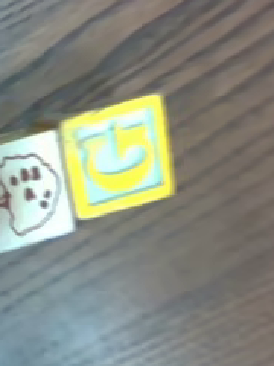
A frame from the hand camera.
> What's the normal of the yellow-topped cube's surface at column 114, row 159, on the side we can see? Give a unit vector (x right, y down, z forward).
[0.45, 0.10, -0.89]
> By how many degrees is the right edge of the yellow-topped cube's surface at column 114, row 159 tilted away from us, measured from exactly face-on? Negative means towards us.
24
